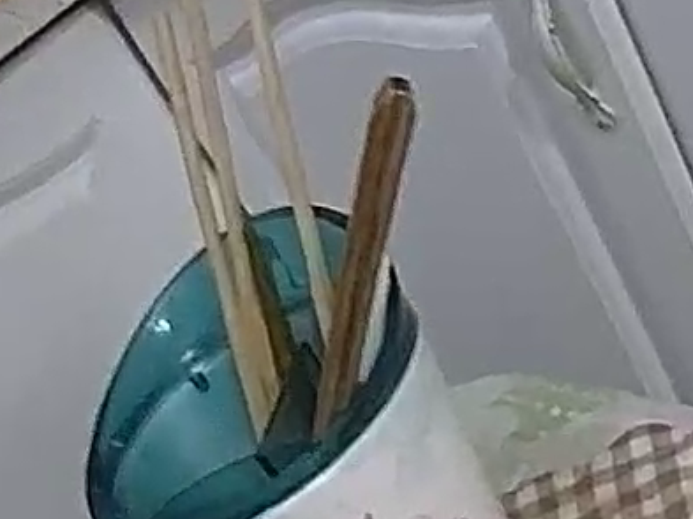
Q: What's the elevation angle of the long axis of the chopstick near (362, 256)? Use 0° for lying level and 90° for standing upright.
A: 51 degrees
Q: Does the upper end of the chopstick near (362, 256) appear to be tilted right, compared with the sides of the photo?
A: Yes
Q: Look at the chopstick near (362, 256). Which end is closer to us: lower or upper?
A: Upper
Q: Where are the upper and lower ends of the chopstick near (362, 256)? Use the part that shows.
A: (400, 78) and (330, 435)
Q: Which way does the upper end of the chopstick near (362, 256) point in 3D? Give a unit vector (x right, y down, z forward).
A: [0.15, -0.85, -0.51]
